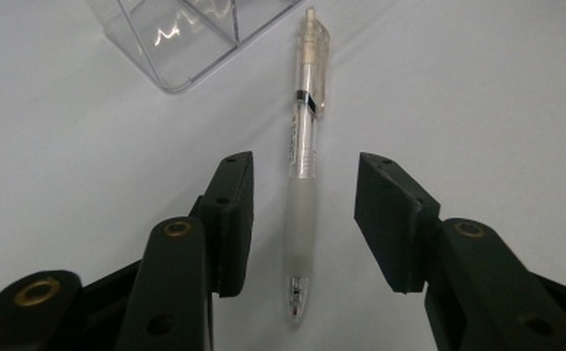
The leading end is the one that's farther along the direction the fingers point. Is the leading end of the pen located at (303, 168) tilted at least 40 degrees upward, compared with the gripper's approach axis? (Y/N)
Y
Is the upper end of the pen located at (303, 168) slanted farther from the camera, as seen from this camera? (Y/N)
Y
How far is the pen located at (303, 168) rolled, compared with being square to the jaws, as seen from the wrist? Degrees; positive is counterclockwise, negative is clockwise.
-6
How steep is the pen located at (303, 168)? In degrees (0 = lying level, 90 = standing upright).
2 degrees.
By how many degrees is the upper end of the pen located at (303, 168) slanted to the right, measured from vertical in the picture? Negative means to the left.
4
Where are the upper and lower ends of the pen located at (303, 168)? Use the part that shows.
(315, 8) and (291, 323)
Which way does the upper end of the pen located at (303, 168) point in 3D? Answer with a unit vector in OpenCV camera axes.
x=0.09, y=-0.95, z=0.29
